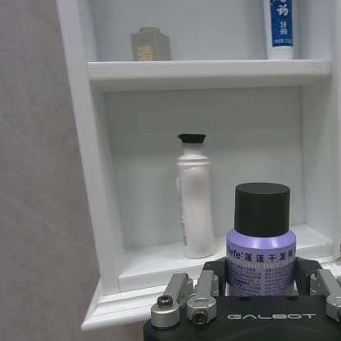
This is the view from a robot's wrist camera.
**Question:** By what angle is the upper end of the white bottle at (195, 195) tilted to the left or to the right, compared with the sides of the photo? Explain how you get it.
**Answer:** Ends: upper (192, 133); lower (198, 257)
Result: 3 degrees left

